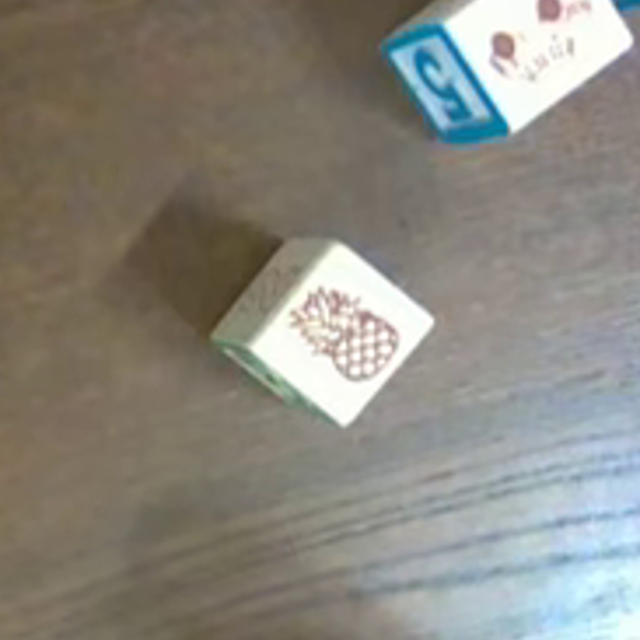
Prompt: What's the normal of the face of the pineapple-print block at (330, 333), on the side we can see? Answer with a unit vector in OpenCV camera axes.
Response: x=0.36, y=0.06, z=-0.93

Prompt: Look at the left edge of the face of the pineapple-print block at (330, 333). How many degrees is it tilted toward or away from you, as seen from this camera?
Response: 22° toward

